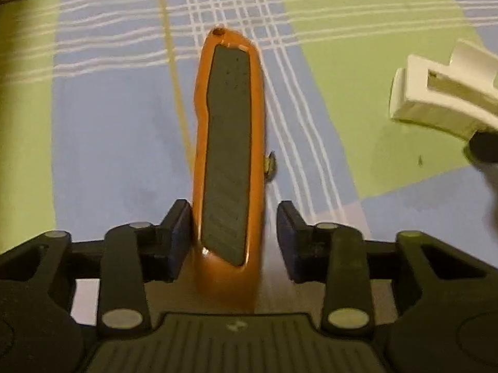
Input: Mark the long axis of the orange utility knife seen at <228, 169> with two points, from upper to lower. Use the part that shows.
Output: <233, 27> and <224, 309>
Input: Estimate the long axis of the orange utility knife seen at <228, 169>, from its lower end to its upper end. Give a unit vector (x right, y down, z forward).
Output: [0.01, -0.95, 0.32]
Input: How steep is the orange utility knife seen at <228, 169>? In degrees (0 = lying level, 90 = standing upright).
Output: 2°
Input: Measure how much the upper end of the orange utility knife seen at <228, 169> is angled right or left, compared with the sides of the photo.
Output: 2° right
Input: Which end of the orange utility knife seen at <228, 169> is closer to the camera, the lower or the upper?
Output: the lower end
